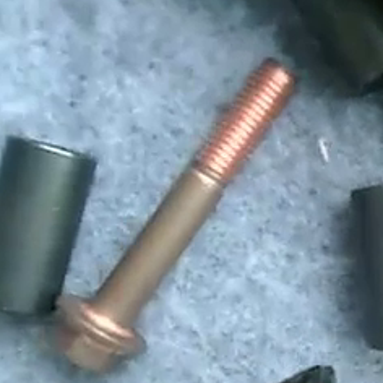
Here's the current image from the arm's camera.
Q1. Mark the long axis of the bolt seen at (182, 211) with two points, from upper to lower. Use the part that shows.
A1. (283, 67) and (75, 363)

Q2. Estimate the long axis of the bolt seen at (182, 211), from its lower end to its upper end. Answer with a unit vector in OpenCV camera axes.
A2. (0.56, -0.83, -0.02)

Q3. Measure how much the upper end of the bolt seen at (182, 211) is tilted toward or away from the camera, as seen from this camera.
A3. 3 deg toward the camera

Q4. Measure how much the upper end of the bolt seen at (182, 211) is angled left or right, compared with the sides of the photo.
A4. 35 deg right

